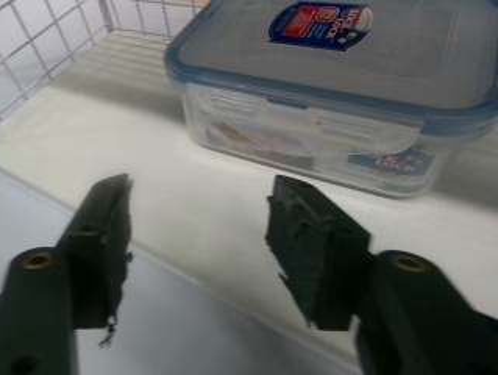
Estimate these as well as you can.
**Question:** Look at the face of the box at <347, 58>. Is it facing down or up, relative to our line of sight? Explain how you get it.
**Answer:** Normal (right, down, forward): (-0.01, -0.60, -0.80)
Result: Up.

